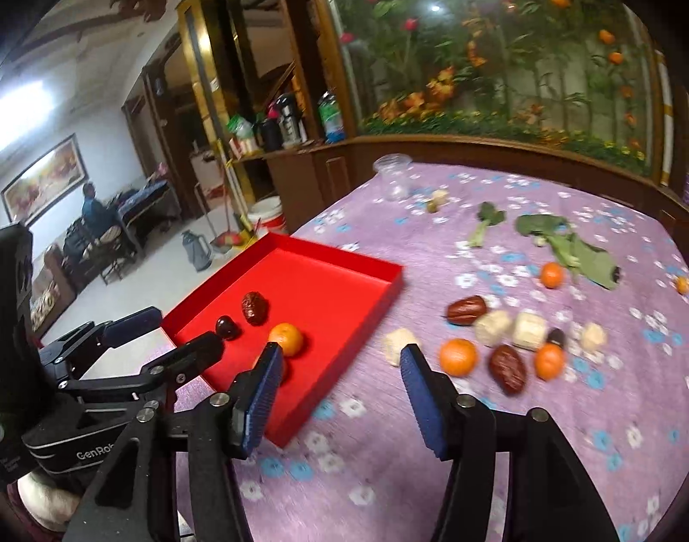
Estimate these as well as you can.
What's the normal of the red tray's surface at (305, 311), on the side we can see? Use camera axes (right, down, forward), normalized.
x=-0.14, y=-0.78, z=-0.62
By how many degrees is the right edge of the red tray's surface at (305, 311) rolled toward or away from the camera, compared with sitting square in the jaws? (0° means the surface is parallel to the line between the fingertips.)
9 degrees toward
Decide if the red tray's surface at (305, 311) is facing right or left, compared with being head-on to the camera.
Left
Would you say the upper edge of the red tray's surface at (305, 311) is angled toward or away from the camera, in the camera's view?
Away
